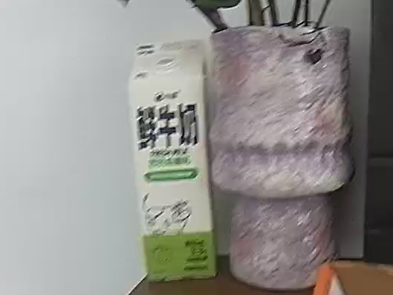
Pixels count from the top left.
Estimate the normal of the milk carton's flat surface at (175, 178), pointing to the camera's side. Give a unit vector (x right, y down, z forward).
(-0.10, 0.16, -0.98)

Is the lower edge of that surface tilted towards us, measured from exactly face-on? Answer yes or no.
No

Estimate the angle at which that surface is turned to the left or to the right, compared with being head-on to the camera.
Left by 8°

